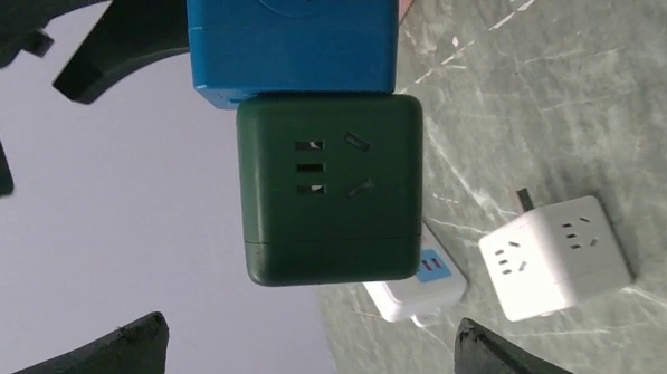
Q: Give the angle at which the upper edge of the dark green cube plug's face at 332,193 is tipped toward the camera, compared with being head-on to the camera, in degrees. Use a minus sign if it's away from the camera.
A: 4
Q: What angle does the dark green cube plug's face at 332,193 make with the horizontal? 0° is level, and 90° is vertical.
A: 73°.
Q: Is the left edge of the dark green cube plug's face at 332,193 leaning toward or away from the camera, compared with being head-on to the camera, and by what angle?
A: 7° toward.
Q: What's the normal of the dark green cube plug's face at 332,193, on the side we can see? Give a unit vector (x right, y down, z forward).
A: [0.12, 0.05, -0.99]
